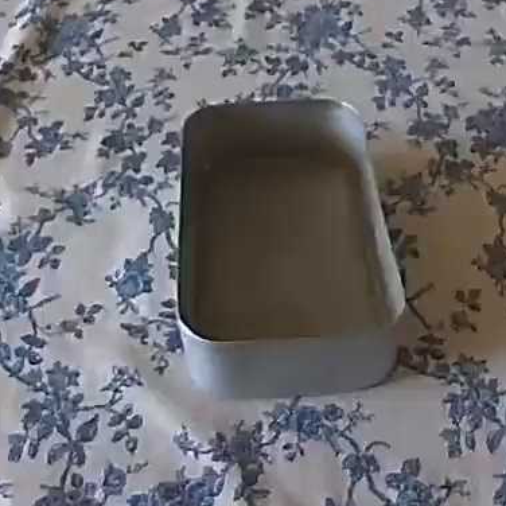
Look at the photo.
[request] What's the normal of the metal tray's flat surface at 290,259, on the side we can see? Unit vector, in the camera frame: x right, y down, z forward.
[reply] x=-0.03, y=-0.67, z=-0.74
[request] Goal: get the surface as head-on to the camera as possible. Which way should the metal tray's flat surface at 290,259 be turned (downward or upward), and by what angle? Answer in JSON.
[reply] {"turn": "down", "degrees": 42}
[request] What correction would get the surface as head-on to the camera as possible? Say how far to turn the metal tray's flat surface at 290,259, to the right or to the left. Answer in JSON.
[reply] {"turn": "none", "degrees": 0}
